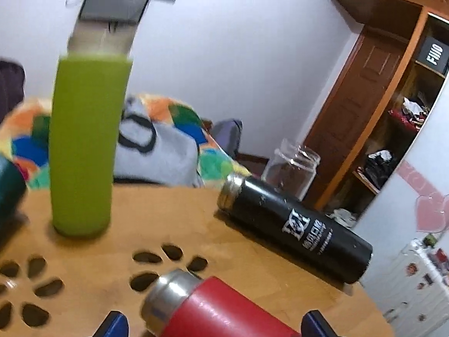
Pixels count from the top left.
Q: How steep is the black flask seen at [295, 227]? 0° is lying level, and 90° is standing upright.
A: 2 degrees
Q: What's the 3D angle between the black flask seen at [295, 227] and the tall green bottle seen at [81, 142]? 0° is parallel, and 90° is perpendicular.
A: 88 degrees
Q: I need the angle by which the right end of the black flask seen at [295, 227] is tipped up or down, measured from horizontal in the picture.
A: down by 31 degrees
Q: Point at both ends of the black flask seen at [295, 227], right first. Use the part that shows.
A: [364, 271] and [222, 186]
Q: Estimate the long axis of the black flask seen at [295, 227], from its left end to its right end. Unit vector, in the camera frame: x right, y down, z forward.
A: x=0.87, y=0.44, z=-0.22
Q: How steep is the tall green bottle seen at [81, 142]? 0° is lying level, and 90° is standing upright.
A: 89 degrees
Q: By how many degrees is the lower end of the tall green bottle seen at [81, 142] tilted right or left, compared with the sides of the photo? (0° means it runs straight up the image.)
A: left by 5 degrees
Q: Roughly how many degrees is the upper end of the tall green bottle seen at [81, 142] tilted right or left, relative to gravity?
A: 0 degrees
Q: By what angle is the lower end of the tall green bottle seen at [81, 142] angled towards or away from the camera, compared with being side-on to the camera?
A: away by 21 degrees
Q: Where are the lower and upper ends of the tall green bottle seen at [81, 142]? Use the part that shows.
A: [80, 237] and [97, 50]
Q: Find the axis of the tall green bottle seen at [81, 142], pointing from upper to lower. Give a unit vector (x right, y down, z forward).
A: x=-0.32, y=0.89, z=0.31
